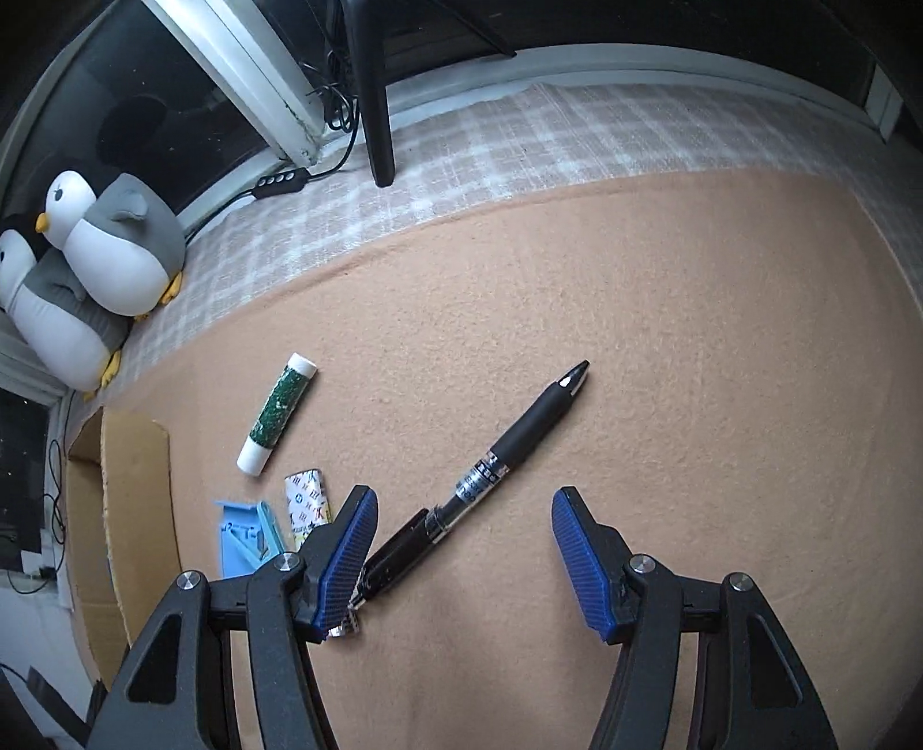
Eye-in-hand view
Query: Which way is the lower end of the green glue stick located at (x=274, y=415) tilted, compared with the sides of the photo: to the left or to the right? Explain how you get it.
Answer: Ends: lower (x=245, y=474); upper (x=306, y=358)
Result: left
